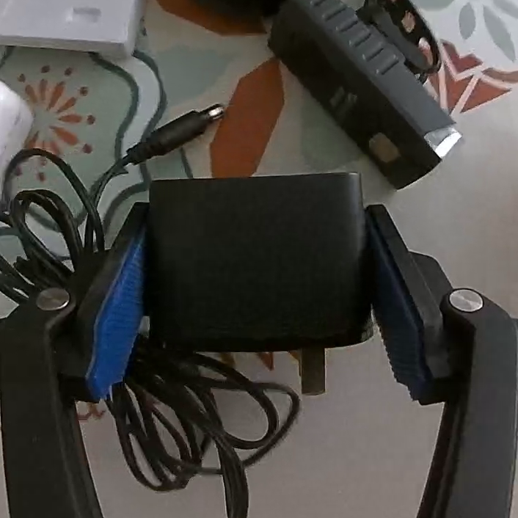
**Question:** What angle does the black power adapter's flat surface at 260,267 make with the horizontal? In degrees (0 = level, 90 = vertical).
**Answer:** 6°

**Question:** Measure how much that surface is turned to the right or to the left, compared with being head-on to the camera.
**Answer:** Left by 1°

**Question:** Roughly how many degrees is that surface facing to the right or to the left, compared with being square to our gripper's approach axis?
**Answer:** Left by 3°

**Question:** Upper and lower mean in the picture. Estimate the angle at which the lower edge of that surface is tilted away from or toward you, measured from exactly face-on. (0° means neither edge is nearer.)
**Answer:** Toward by 2°

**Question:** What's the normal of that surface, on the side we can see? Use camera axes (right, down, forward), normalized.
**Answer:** x=-0.02, y=-0.05, z=-1.00

